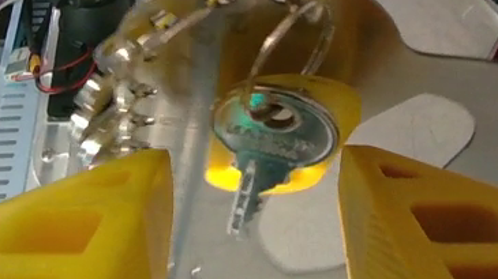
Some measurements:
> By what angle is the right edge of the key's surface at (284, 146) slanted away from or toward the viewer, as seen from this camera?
Toward by 2 degrees
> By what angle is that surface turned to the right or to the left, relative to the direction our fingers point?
Left by 5 degrees
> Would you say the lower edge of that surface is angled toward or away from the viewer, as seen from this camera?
Away
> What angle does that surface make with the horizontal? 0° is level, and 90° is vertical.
62 degrees
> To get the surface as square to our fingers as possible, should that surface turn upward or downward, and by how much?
Turn it down by 10 degrees
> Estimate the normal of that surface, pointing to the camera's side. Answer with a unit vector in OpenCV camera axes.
(-0.09, 0.54, -0.84)
